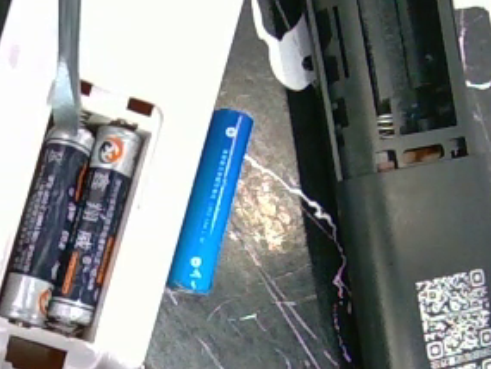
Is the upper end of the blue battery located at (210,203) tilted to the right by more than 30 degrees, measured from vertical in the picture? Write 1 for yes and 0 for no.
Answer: 0
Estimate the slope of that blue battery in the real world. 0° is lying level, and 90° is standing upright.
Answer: 0 degrees
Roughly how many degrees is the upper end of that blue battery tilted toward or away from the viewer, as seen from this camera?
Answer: away by 12 degrees
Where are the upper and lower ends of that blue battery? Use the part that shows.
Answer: (235,110) and (186,291)
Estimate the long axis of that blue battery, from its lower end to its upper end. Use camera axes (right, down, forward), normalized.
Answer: (0.22, -0.94, 0.24)
